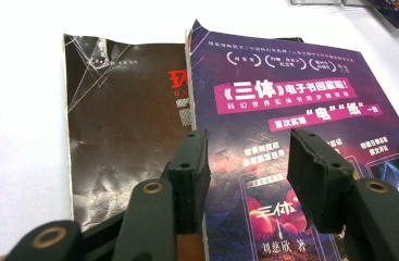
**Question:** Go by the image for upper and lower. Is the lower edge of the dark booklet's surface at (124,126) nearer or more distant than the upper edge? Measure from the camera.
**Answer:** nearer

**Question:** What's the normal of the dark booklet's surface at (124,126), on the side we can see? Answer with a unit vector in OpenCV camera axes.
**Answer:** [0.17, -0.48, -0.86]

